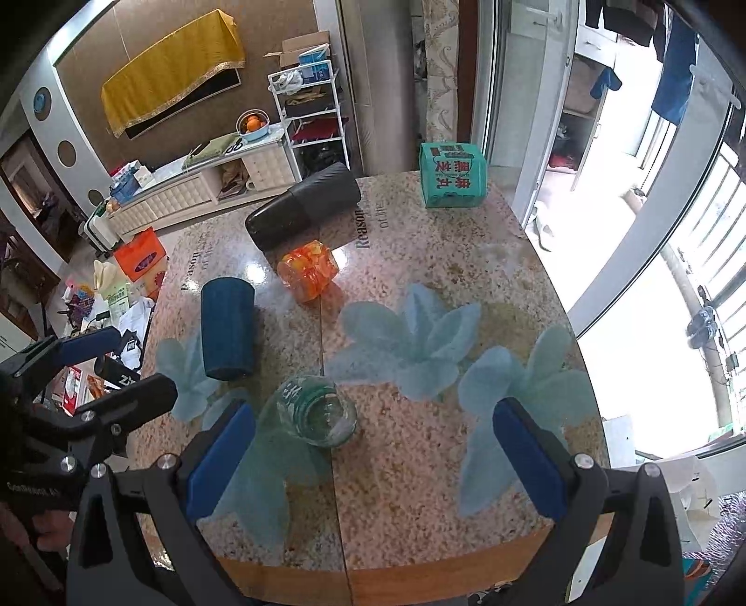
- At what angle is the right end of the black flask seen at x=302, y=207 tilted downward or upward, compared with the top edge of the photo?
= upward by 32°
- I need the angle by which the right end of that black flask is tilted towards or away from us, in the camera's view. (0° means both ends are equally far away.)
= away from us by 5°
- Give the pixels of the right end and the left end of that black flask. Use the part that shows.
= x=355, y=177 and x=253, y=241
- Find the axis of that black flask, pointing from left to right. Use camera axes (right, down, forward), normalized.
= (0.82, -0.56, 0.12)
